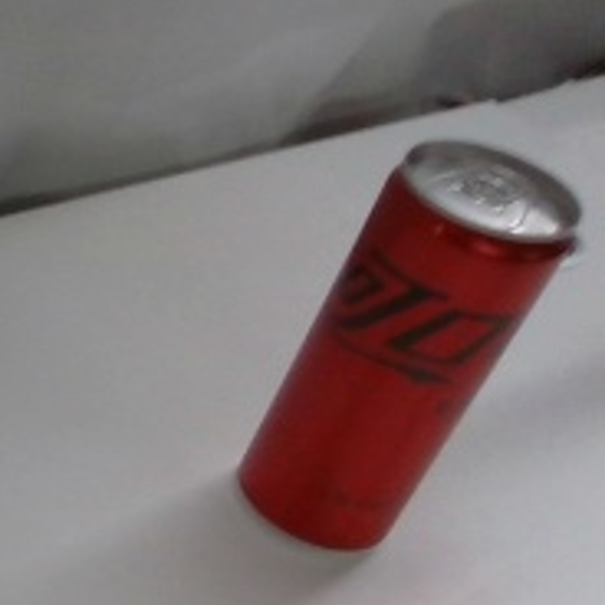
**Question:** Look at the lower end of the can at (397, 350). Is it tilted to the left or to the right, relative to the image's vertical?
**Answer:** Left

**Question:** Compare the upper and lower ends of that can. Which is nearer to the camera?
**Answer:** Upper

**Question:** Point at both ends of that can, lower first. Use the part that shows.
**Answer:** (298, 538) and (502, 152)

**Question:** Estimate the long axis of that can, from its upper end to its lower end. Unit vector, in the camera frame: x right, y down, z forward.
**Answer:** [-0.35, 0.83, 0.43]

